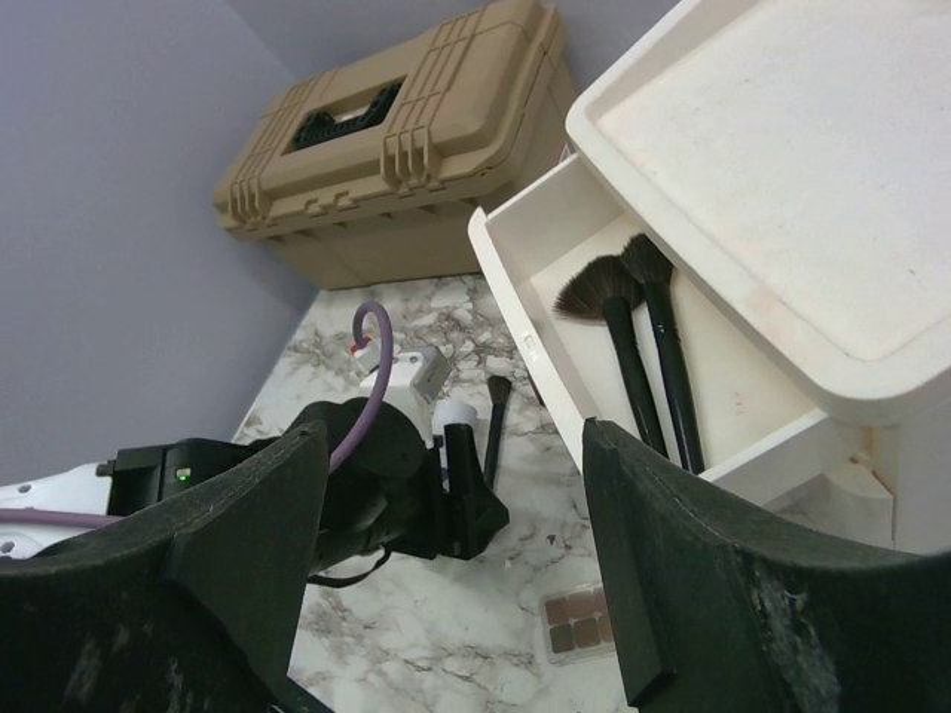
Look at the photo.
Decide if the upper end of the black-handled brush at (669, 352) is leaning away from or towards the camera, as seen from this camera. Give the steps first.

Ends: upper (643, 233); lower (695, 473)
Axis, lower to upper (right, down, forward): (0.00, -0.84, 0.55)
Result: away from the camera

